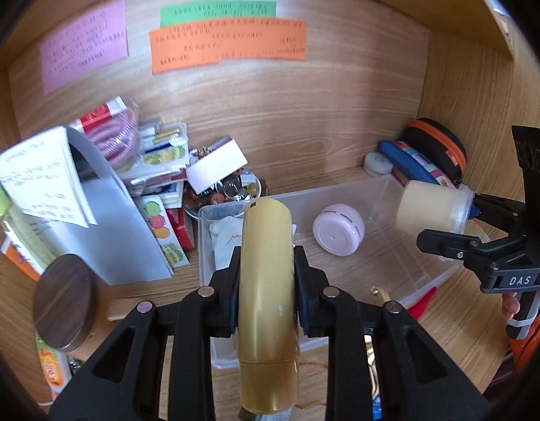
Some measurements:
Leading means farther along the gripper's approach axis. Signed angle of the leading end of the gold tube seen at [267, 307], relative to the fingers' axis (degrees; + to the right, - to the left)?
1
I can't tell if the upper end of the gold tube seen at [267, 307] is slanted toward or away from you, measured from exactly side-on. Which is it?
Away
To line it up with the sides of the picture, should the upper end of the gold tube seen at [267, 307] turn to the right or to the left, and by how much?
Turn it left by 1 deg
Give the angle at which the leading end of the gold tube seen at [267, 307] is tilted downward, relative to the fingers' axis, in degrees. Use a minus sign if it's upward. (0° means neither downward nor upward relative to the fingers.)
-34
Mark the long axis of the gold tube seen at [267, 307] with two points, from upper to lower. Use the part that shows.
[269, 197] and [265, 414]
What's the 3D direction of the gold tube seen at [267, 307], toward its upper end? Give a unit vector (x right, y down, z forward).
x=0.01, y=-0.79, z=0.61
